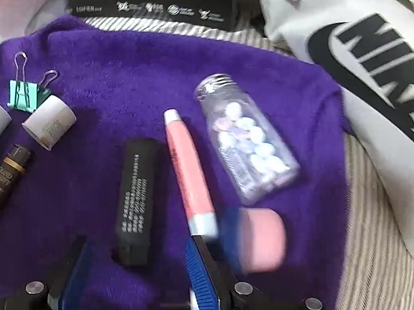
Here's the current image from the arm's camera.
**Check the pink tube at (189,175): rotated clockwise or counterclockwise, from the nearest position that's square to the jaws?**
Counterclockwise

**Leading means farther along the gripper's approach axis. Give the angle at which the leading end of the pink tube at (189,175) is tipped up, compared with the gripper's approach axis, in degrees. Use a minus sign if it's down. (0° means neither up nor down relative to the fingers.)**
48

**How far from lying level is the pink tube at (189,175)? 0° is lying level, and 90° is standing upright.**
0°

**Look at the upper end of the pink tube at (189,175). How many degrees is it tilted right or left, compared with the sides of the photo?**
Left by 16°

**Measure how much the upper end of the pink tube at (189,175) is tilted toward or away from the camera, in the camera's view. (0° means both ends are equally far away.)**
Away from the camera by 27°

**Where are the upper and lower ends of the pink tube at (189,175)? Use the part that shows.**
(169,109) and (206,241)

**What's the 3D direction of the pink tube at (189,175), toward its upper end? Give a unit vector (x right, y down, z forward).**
[-0.29, -0.83, 0.47]

